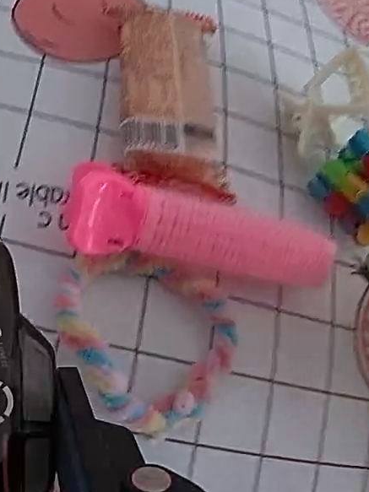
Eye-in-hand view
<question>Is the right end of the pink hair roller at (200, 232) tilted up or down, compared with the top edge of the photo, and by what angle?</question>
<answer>13 degrees down</answer>
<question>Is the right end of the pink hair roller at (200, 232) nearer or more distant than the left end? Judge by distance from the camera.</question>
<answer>more distant</answer>
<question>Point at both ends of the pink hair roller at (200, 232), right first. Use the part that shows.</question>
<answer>(332, 265) and (66, 202)</answer>
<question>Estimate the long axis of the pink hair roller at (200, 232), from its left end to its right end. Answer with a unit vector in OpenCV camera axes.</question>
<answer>(0.90, 0.20, 0.39)</answer>
